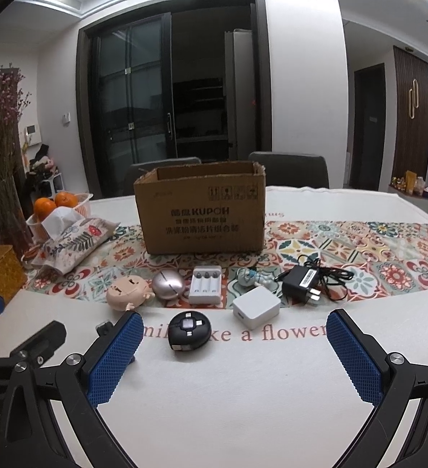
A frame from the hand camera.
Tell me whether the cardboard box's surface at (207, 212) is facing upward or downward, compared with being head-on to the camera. downward
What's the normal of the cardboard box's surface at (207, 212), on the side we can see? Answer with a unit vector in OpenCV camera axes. (-0.10, 0.48, -0.87)
